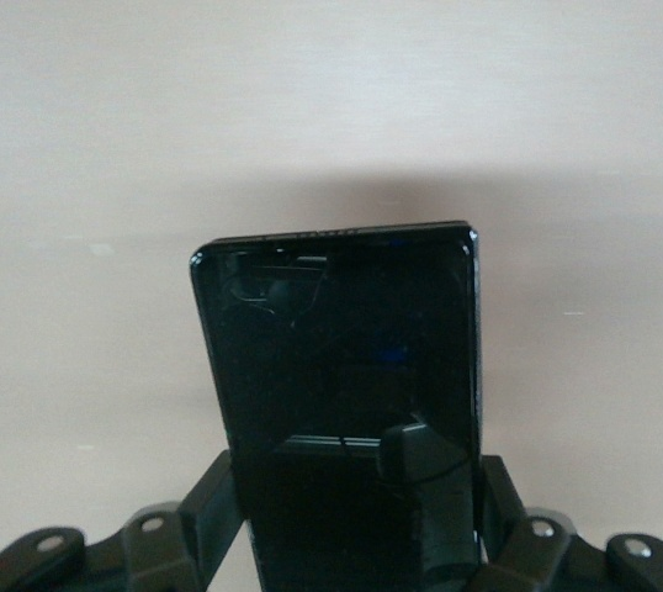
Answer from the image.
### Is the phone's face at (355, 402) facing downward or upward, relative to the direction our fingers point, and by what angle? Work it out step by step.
Normal (right, down, forward): (-0.16, 0.30, -0.94)
Fingers: (0.13, -0.11, 0.99)
Result: Downward by 11 deg.

